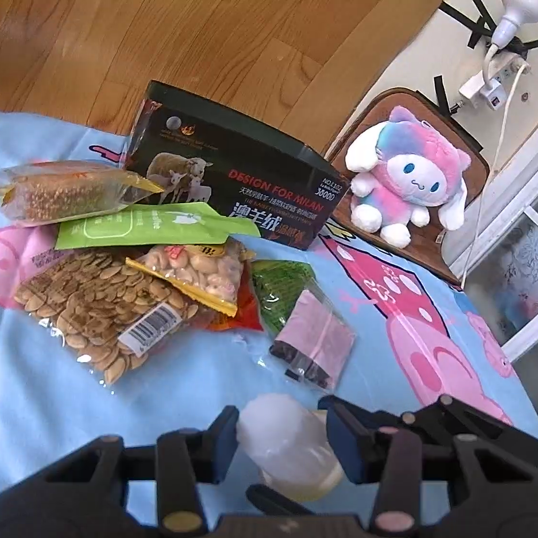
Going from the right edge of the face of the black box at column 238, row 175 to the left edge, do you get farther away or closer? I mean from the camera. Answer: closer
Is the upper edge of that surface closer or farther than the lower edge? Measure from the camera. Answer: closer
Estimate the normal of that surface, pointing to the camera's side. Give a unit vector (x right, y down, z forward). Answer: (0.31, 0.61, -0.73)
